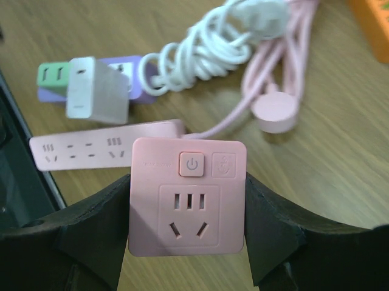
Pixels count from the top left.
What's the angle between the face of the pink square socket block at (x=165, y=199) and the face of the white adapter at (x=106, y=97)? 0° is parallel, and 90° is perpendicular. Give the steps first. Normal (right, down, forward): (0.12, -0.12, -0.98)
Other normal: (0.94, 0.01, -0.35)
Result: 63°.
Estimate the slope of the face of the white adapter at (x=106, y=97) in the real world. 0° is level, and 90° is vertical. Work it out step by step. Normal (right, down, forward): (0.94, 0.01, -0.35)
Up: (-0.34, -0.11, -0.93)
Result: 90°.
